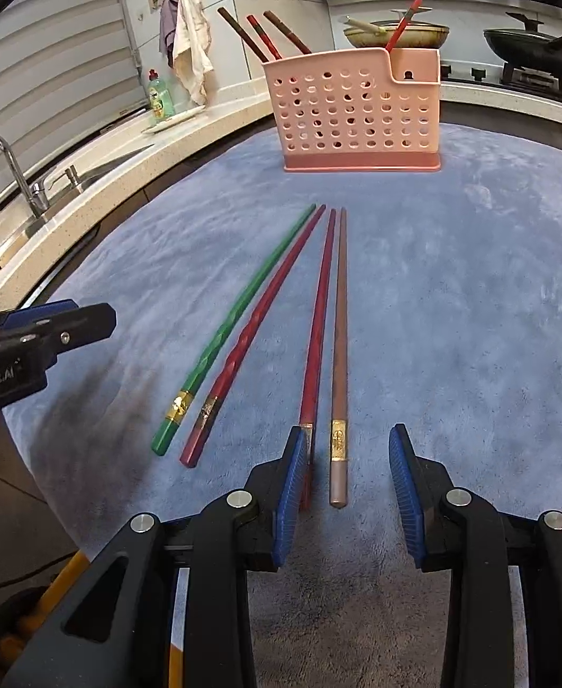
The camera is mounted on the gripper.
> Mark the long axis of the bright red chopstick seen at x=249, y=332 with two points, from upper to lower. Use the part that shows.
x=324, y=204 and x=186, y=466
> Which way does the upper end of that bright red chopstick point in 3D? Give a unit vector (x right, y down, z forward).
[0.35, -0.77, 0.53]
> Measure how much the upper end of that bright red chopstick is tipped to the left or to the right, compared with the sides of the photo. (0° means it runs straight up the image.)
Right by 28°
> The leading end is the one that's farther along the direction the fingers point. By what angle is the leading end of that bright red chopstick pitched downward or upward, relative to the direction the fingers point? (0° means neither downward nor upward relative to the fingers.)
Up by 40°
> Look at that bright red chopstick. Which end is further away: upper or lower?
Upper
